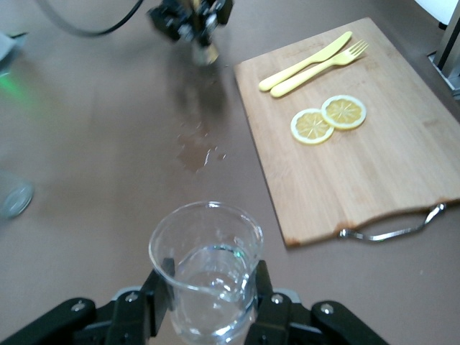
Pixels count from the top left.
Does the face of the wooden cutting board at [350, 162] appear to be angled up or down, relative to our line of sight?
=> Up.
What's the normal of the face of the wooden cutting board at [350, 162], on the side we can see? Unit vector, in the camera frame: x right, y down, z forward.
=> (-0.27, -0.46, -0.85)
